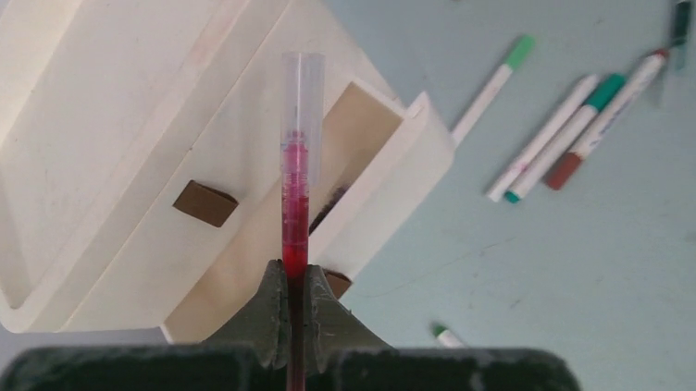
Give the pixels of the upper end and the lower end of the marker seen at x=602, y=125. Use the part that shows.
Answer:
x=667, y=50 and x=550, y=187
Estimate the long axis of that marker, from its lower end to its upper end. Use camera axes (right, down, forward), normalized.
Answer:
(0.59, -0.80, -0.07)
